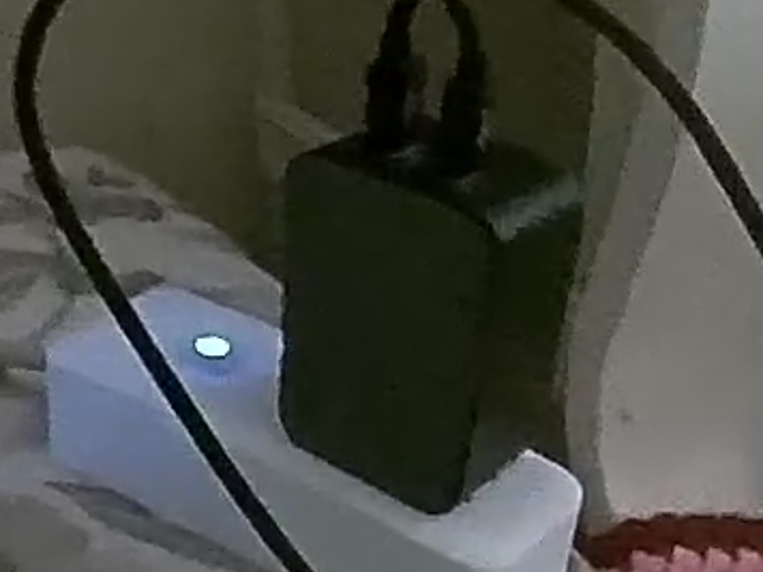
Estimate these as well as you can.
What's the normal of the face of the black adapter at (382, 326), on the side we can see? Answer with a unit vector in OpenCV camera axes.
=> [-0.49, 0.34, -0.81]
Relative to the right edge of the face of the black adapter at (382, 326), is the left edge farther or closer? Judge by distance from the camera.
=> farther
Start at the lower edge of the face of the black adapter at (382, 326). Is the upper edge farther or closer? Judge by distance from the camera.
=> closer
